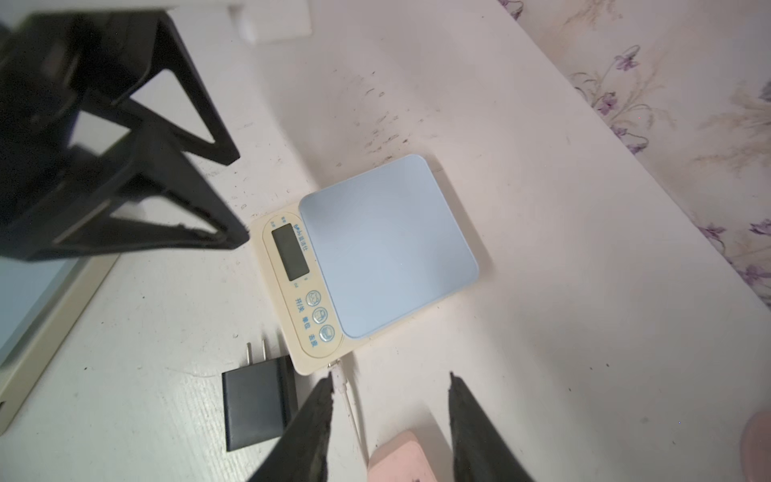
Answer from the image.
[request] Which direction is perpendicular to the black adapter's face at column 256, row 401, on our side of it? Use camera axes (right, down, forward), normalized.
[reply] (0.06, -0.30, -0.95)
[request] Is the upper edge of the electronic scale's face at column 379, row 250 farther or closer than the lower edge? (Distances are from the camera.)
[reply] Farther.
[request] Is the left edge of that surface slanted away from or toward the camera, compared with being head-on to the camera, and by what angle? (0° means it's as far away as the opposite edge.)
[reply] 1 degree toward.
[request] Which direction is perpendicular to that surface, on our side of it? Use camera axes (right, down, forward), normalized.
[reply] (0.04, -0.28, -0.96)
